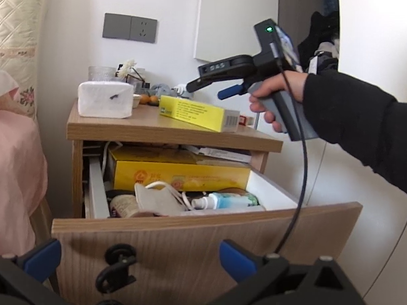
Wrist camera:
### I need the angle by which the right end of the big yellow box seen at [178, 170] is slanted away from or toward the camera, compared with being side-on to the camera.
Away by 28 deg.

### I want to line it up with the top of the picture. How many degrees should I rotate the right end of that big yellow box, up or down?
Turn it up by 7 deg.

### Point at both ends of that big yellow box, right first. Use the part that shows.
[249, 179] and [107, 161]

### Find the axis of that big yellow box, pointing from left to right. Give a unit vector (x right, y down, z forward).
[0.85, 0.14, 0.51]

